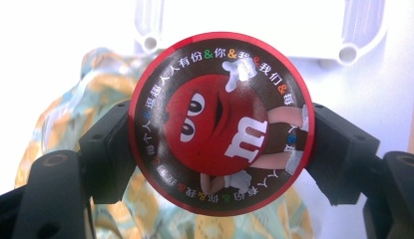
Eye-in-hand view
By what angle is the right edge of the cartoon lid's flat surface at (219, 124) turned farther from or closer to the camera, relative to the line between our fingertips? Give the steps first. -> Normal (right, down, forward): x=-0.09, y=0.17, z=-0.98
Line between the fingertips: x=1.00, y=0.00, z=0.02
Result: 6° closer
